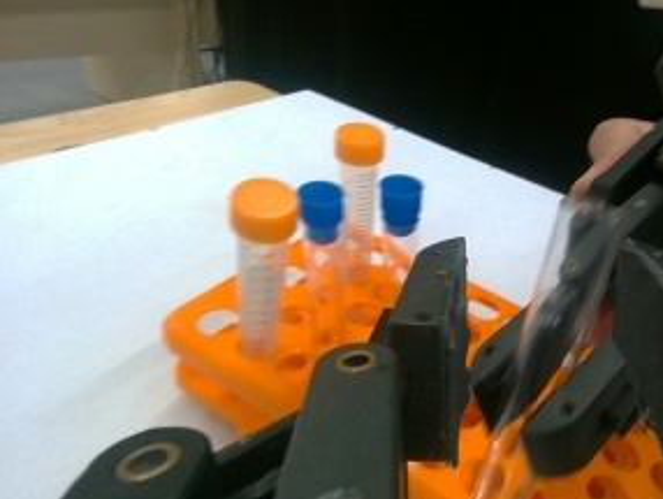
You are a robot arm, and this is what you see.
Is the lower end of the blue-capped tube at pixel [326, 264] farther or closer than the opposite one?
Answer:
farther
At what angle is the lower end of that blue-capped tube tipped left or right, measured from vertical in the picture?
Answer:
right by 3°
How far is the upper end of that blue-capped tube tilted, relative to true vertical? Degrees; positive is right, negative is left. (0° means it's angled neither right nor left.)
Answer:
-3
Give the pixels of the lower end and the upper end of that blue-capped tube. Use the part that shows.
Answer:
[331, 345] and [321, 182]
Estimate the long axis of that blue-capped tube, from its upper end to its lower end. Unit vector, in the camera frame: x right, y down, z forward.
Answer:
x=0.02, y=0.56, z=0.83
